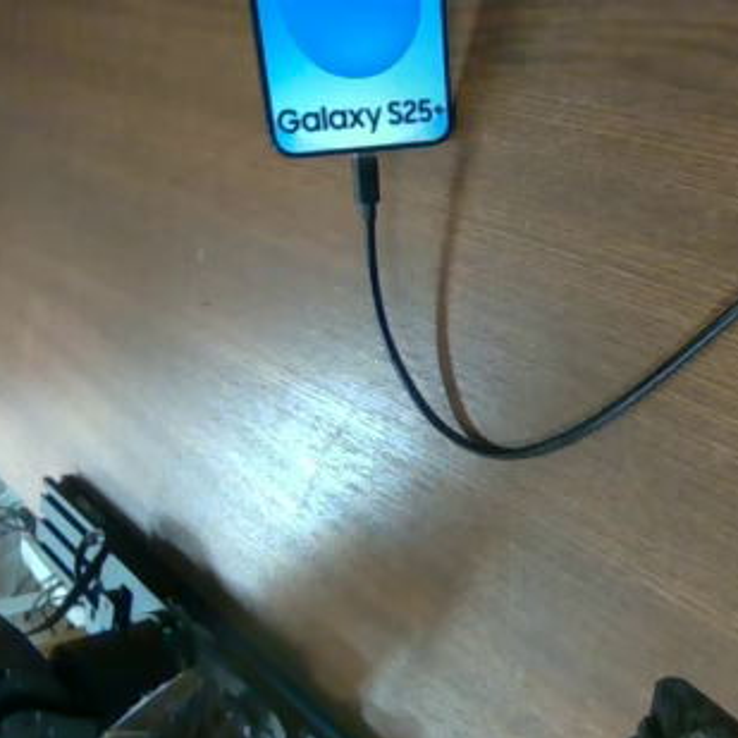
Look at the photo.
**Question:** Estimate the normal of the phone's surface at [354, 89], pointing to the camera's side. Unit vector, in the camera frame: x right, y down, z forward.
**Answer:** (0.07, 0.35, -0.94)

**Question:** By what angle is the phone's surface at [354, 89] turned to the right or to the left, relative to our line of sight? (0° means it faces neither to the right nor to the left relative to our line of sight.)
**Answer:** 3° to the right.

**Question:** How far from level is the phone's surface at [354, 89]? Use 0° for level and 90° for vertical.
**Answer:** 52°.

